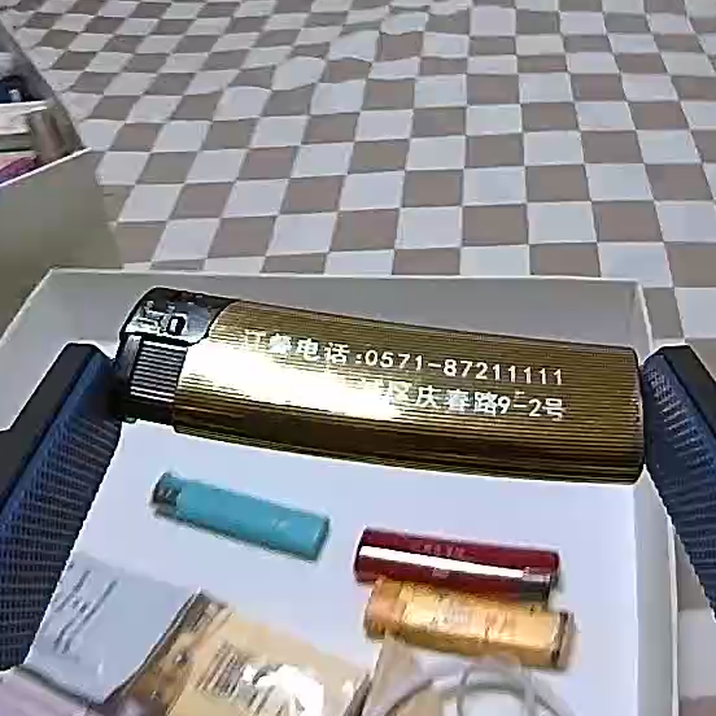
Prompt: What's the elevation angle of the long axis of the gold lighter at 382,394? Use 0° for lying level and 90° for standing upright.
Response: 11 degrees

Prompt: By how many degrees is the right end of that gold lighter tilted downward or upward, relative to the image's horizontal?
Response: 8 degrees downward

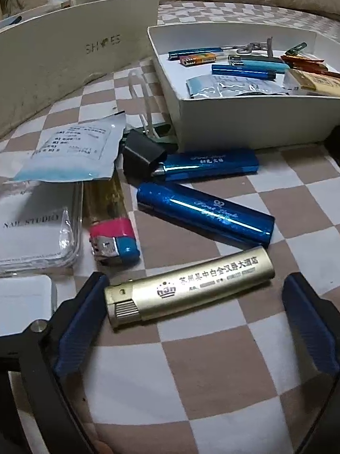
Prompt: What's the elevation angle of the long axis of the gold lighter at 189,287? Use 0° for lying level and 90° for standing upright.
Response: 1 degree

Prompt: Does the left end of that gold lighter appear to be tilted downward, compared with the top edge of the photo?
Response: yes

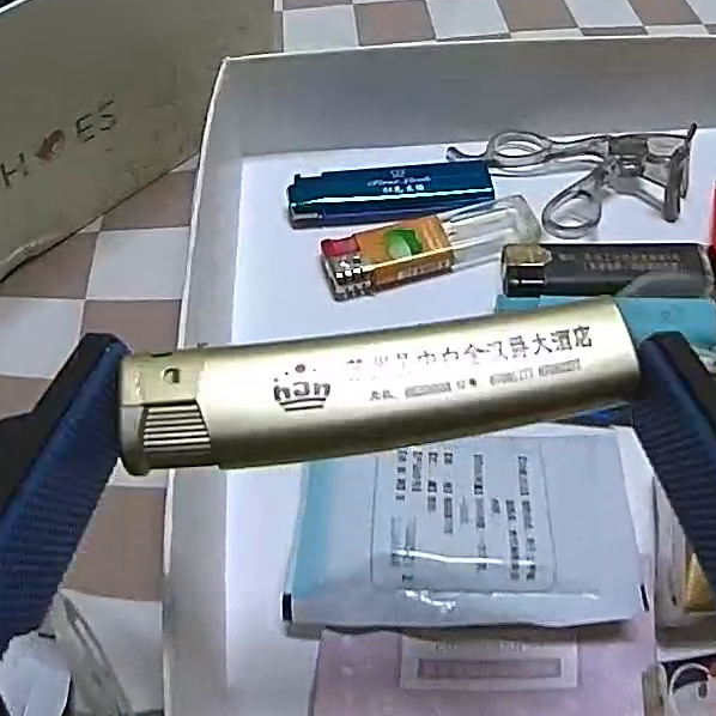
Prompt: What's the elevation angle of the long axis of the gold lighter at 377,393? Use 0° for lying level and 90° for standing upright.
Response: 0 degrees

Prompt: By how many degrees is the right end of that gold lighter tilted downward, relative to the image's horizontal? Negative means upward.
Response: -8

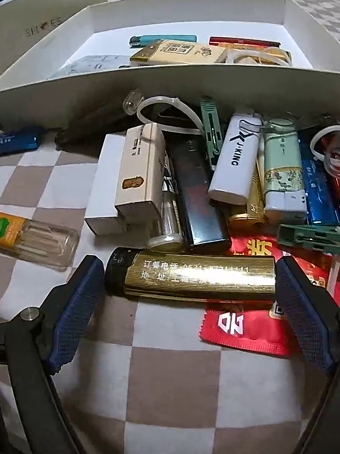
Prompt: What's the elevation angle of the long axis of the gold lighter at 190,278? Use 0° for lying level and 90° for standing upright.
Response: 1 degree

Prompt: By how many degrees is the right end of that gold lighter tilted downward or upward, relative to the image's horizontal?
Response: 3 degrees downward

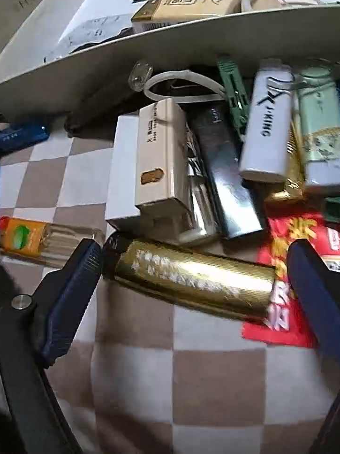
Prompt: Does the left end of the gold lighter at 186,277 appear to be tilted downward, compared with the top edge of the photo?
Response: no

